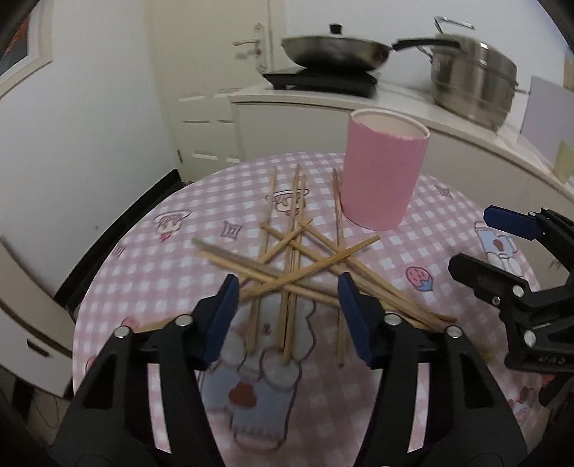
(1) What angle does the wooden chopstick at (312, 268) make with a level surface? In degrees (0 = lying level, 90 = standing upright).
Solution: 8 degrees
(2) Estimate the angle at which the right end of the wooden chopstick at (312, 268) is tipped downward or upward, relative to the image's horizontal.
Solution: Upward by 24 degrees
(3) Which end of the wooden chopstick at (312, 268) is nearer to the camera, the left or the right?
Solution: The left end
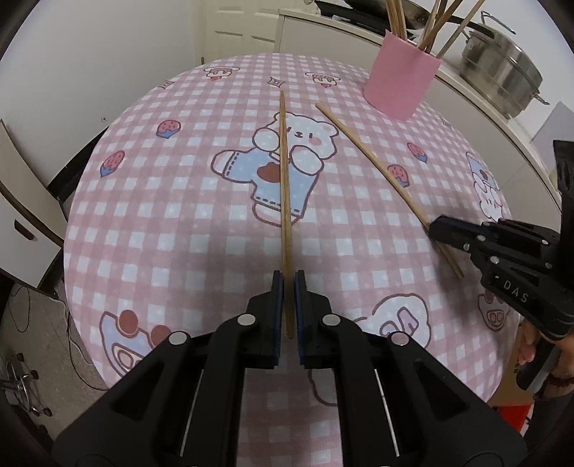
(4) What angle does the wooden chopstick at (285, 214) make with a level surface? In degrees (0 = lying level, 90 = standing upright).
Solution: 1 degree
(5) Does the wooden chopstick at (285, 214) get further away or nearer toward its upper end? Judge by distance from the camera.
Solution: Further away
